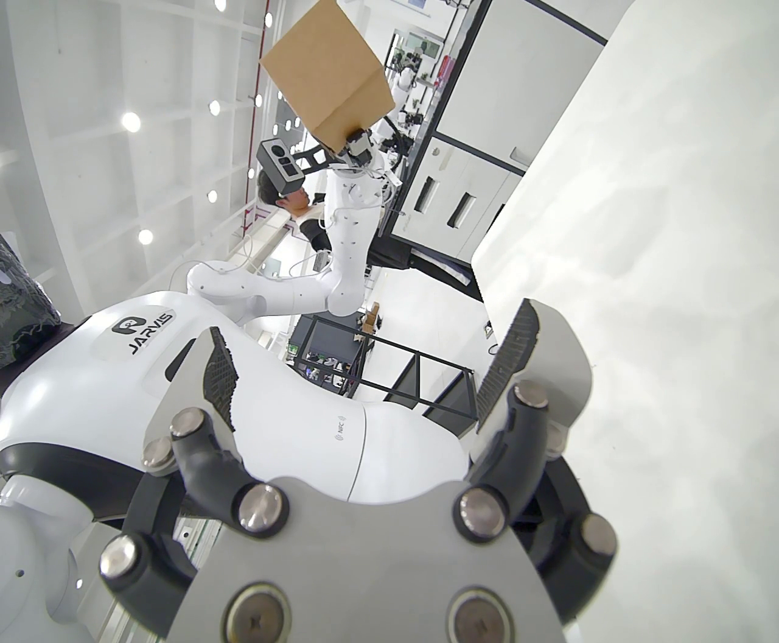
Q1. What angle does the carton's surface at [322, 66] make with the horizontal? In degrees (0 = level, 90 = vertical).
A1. 75 deg.

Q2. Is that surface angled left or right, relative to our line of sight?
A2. Left.

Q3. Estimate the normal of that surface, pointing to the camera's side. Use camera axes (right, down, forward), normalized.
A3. [-0.15, 0.29, -0.94]

